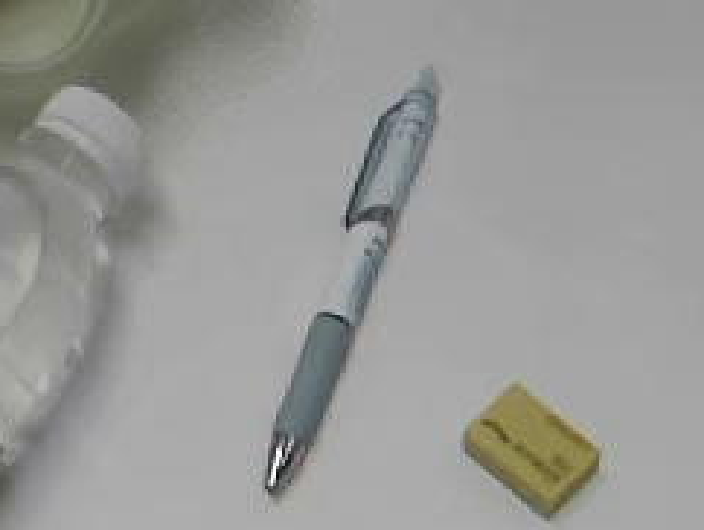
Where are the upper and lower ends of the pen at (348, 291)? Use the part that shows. (428, 68) and (274, 497)
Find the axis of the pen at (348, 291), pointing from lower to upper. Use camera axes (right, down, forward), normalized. (0.30, -0.79, 0.54)
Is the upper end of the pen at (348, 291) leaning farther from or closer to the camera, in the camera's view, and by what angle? 33 deg farther
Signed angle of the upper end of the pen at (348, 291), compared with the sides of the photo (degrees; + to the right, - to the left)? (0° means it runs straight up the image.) 20
